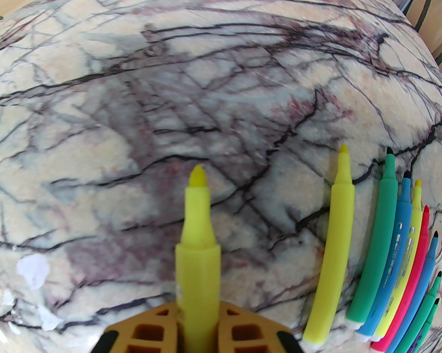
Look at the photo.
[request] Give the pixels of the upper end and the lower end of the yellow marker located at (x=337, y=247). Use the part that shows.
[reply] (x=341, y=144) and (x=313, y=345)
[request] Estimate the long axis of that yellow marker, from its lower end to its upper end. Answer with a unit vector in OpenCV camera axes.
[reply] (0.13, -0.97, 0.22)
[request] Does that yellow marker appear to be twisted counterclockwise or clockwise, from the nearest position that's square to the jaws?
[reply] CW
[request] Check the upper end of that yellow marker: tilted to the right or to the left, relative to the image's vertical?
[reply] Right
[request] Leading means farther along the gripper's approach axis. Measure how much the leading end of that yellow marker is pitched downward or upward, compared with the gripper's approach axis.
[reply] 51° up
